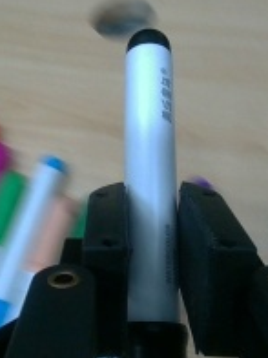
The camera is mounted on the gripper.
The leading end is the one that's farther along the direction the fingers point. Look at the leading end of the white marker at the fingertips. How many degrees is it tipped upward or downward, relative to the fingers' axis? up by 55 deg
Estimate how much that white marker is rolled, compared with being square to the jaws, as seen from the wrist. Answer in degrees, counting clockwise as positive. 0
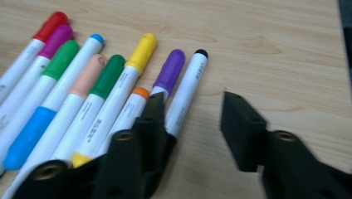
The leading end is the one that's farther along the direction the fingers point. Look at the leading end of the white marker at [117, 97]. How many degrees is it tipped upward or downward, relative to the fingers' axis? up by 44 deg
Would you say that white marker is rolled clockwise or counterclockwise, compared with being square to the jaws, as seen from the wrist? CW
